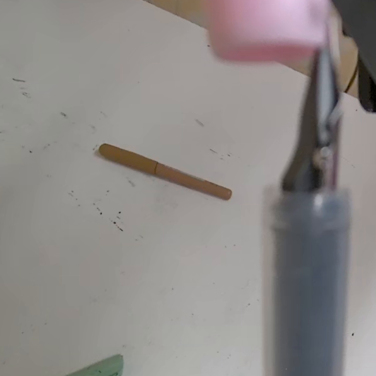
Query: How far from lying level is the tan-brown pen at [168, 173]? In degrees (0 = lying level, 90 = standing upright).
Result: 1 degree
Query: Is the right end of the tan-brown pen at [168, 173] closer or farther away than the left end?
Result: closer
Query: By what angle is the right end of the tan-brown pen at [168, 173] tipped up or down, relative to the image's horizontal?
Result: down by 20 degrees
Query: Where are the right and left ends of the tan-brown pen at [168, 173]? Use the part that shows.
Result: [231, 196] and [97, 147]
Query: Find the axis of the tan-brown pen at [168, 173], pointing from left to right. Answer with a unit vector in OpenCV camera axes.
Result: (0.93, 0.29, -0.22)
